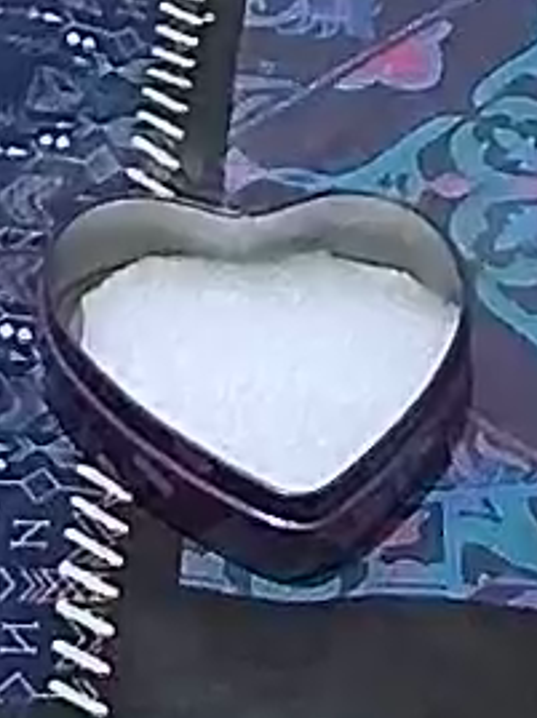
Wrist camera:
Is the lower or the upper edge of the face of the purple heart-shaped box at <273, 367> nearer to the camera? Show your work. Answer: Normal (right, down, forward): (-0.02, -0.64, -0.77)
Result: The lower edge.
